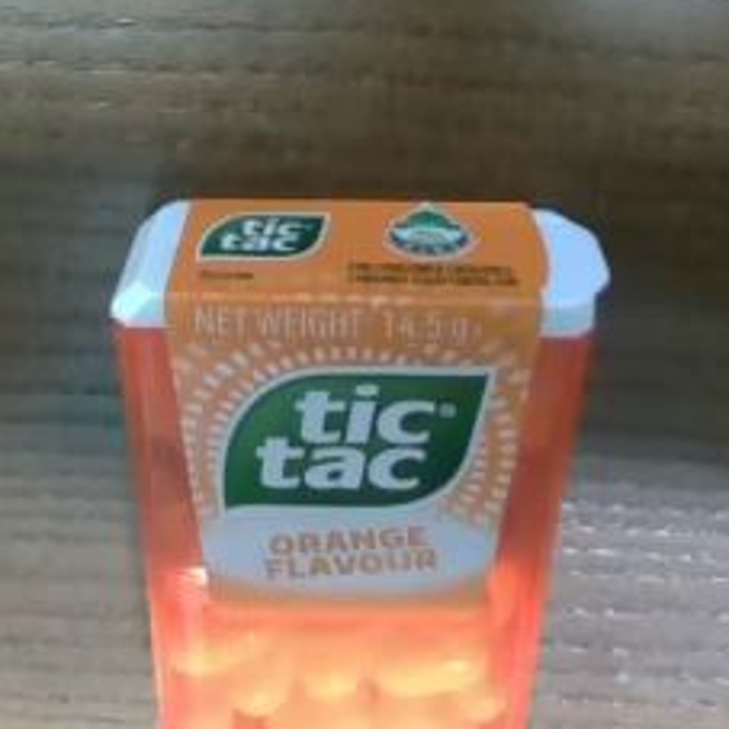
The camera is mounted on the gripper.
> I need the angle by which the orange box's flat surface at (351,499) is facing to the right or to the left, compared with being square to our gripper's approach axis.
Right by 4 degrees
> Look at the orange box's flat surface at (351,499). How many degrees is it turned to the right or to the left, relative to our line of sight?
Right by 1 degree
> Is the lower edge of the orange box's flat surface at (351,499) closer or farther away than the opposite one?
Farther away
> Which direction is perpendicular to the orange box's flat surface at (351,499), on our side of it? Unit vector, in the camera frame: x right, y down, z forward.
[0.03, 0.59, -0.80]
